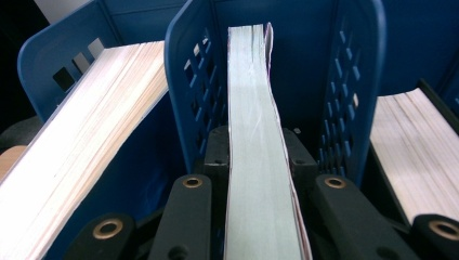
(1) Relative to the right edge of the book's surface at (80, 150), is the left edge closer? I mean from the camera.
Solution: no
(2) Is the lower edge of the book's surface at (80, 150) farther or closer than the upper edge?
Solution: closer
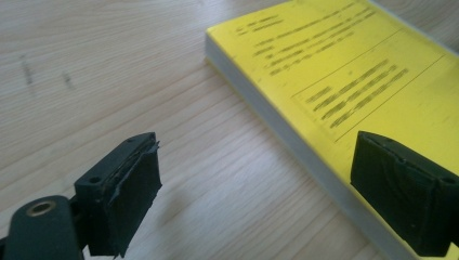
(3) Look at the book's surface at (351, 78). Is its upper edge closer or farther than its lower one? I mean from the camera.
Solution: farther
